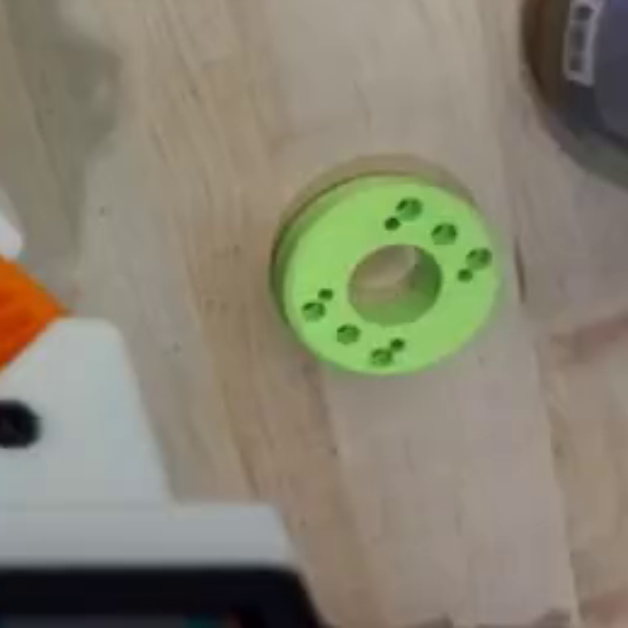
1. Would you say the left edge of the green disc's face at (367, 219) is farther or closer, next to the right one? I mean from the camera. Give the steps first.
Normal (right, down, forward): (0.34, 0.41, -0.85)
Result: Closer
